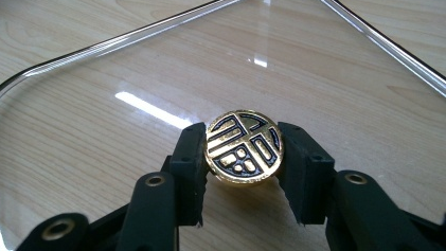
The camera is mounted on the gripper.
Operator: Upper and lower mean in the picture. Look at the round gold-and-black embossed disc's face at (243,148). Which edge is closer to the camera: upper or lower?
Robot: Lower
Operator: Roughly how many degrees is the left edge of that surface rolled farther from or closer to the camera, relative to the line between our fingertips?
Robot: 7 deg farther
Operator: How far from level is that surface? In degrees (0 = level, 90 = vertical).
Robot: 4 deg
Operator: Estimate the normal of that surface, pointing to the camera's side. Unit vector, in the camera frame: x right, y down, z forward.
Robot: (-0.11, -0.50, -0.86)
